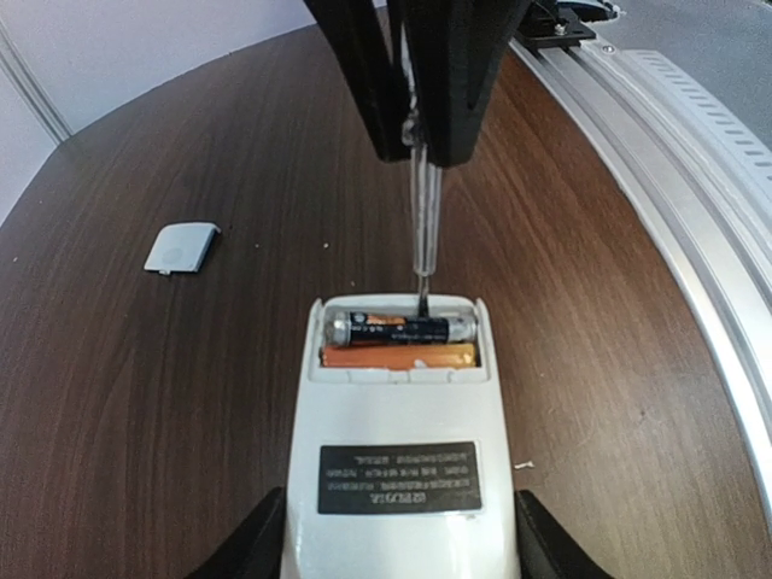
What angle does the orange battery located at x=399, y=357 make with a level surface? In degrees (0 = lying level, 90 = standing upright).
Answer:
13 degrees.
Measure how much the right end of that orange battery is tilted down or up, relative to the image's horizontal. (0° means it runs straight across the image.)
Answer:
1 degree up.
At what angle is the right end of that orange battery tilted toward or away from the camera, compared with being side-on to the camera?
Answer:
2 degrees away.
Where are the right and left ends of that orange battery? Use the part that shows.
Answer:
x=475, y=355 and x=322, y=357
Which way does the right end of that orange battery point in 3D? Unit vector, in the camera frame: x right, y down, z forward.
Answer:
(1.00, -0.01, 0.00)
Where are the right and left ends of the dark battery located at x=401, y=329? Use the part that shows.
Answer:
x=475, y=330 and x=326, y=328
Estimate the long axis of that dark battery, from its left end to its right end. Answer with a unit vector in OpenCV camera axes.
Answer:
(1.00, 0.01, -0.06)
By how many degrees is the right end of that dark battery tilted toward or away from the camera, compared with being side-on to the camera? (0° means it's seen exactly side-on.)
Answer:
1 degree toward.
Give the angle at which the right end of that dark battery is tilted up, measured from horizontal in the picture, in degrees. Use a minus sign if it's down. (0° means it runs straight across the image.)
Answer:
-1
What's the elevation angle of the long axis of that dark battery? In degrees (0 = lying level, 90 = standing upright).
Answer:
11 degrees.
